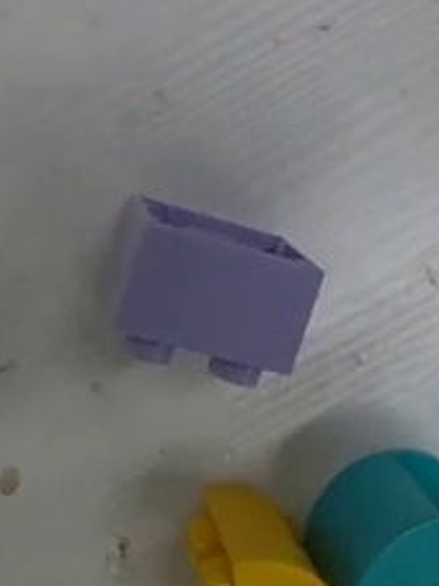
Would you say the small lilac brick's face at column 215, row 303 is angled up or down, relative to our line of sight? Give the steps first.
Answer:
Normal (right, down, forward): (0.14, 0.25, -0.96)
Result: down
